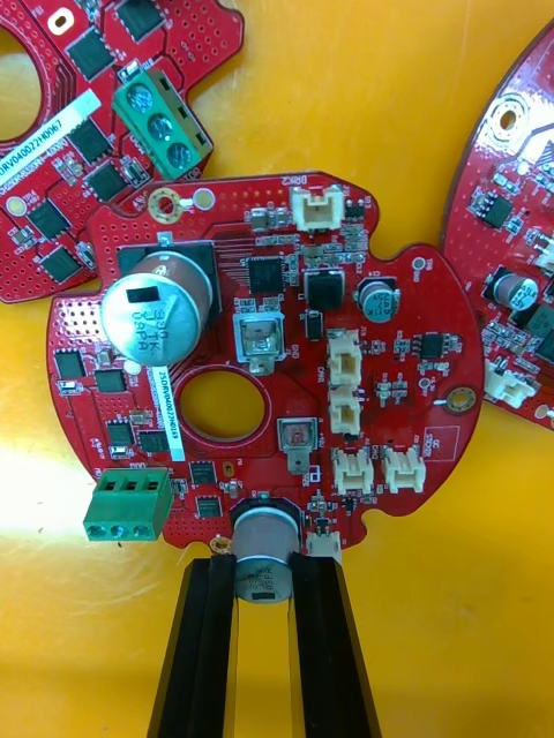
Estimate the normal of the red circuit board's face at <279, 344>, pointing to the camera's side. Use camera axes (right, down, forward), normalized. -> [-0.01, 0.44, -0.90]
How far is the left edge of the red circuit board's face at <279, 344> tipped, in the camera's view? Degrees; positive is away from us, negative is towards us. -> 0
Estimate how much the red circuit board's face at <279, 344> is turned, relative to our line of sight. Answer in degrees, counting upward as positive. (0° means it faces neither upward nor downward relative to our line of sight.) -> -23
